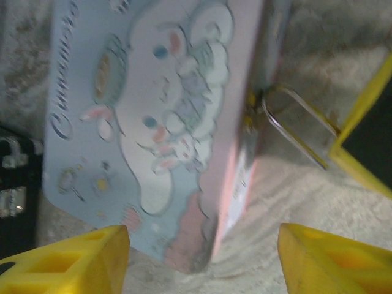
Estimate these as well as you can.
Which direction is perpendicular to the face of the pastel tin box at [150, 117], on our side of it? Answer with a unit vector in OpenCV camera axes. x=-0.41, y=0.09, z=-0.91
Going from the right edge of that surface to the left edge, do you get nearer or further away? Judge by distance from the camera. Further away.
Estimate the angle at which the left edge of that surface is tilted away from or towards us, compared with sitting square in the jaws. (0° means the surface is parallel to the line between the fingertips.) Away by 23°.
